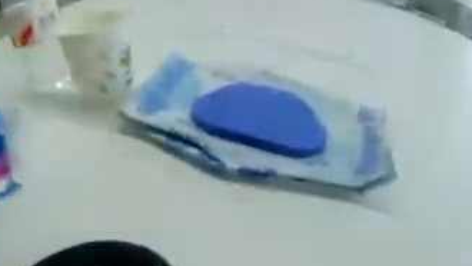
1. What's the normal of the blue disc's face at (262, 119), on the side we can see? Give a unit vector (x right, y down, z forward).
(0.04, -0.75, -0.66)
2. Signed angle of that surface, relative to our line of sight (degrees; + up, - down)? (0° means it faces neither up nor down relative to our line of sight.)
51
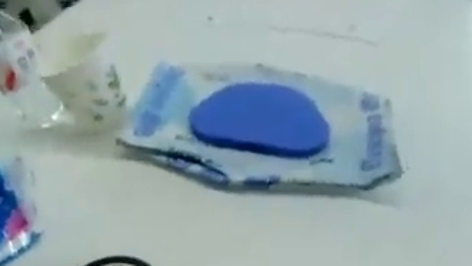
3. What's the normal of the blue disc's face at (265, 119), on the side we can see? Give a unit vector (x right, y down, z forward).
(-0.10, -0.67, -0.74)
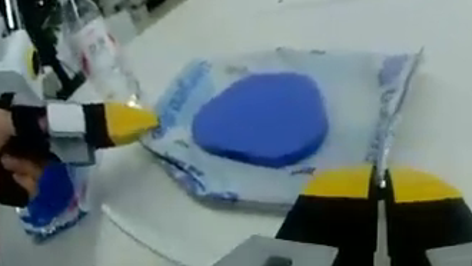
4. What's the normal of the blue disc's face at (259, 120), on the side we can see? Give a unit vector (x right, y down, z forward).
(-0.54, -0.61, -0.58)
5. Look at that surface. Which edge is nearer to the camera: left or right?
right
